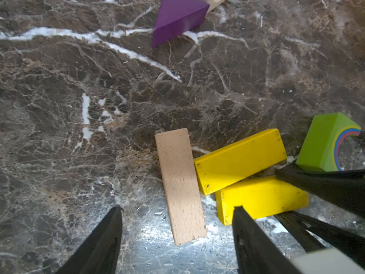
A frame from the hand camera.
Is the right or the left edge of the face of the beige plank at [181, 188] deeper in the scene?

right

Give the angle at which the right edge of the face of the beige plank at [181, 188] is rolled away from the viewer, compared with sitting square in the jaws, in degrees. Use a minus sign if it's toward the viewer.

10

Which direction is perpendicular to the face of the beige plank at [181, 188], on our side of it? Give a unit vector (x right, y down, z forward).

(0.20, 0.01, -0.98)

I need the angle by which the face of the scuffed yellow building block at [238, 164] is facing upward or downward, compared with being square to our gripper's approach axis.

up by 33°

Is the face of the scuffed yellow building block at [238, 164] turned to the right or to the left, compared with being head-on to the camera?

right

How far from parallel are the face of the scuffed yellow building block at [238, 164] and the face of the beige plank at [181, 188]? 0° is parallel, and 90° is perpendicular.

1°

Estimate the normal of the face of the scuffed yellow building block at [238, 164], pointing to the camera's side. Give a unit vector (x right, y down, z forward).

(0.21, 0.00, -0.98)

